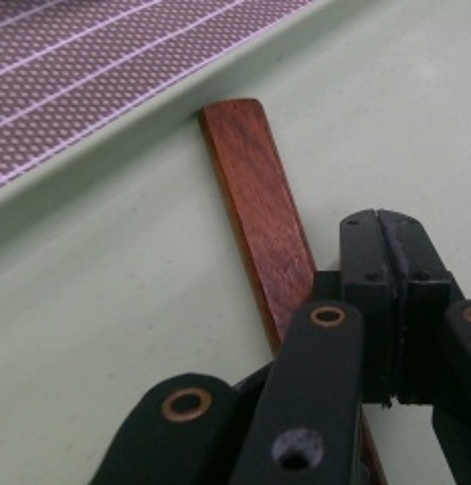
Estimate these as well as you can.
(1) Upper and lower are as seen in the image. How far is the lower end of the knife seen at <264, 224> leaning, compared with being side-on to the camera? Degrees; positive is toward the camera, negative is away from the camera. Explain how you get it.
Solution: Ends: lower <299, 343>; upper <228, 99>
Axis, upper to lower (right, down, forward): [0.24, 0.91, -0.34]
Result: 23
